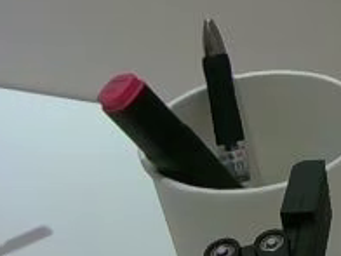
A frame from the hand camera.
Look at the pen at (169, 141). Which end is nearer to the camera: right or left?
Left
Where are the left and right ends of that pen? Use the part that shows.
(106, 85) and (231, 195)
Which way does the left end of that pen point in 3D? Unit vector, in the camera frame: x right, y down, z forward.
x=-0.59, y=-0.56, z=-0.58
